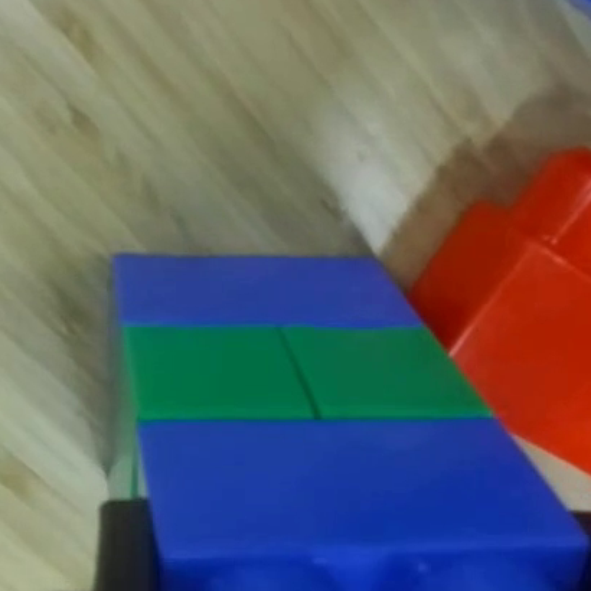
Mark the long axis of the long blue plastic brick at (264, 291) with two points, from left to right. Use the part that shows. (112, 289) and (420, 293)
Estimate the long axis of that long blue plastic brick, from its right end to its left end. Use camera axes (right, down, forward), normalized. x=-0.99, y=-0.02, z=-0.15
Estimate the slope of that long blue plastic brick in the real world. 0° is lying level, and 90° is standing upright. 3 degrees.
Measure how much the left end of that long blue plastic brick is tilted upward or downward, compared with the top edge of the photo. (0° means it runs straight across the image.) 1 degree up.
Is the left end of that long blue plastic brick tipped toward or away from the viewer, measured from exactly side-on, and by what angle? 7 degrees toward.
